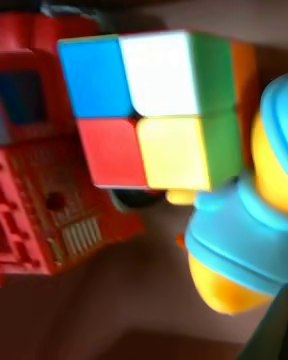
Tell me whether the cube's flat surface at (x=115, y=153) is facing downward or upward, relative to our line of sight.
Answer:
Downward.
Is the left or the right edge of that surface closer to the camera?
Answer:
The right edge.
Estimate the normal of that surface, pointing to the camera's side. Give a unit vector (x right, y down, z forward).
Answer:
x=-0.62, y=0.30, z=-0.73
